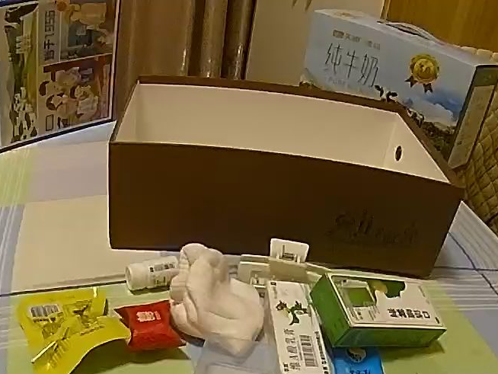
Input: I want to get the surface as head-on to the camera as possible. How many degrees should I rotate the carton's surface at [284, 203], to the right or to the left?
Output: turn it left by 6°
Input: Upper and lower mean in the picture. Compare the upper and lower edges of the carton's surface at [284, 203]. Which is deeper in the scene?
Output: lower
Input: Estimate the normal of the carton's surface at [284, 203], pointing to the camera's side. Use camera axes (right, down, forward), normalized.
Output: x=0.05, y=0.46, z=-0.89
